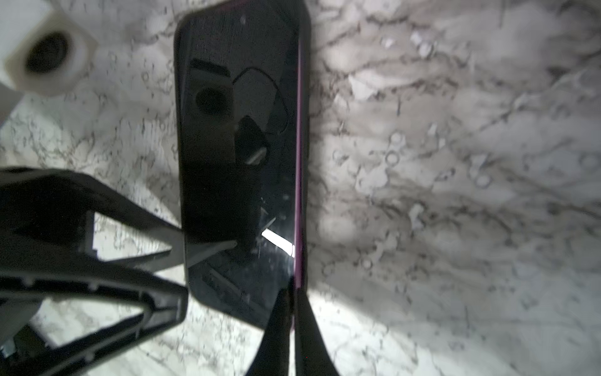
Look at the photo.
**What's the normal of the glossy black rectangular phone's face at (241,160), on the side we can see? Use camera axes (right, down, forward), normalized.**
x=-0.31, y=0.16, z=-0.94

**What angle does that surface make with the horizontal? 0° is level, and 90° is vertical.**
1°

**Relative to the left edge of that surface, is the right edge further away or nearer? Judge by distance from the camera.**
Nearer

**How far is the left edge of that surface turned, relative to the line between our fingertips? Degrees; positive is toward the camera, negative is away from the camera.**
-21

